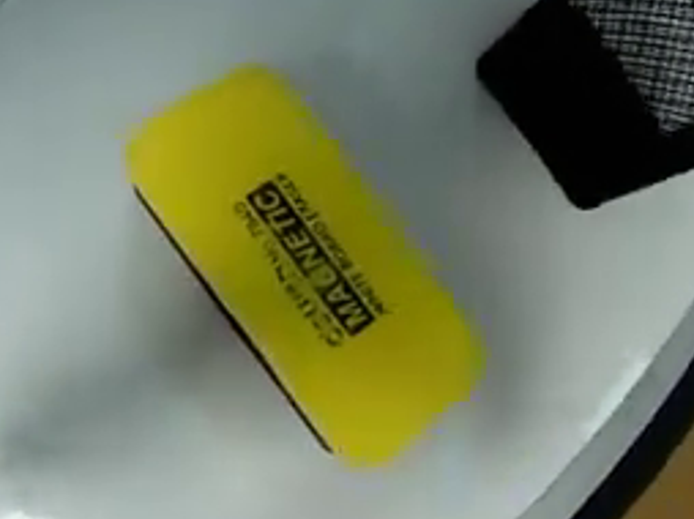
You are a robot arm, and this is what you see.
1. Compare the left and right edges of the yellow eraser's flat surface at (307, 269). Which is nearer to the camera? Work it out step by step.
Normal (right, down, forward): [0.25, -0.19, -0.95]
Result: Left.
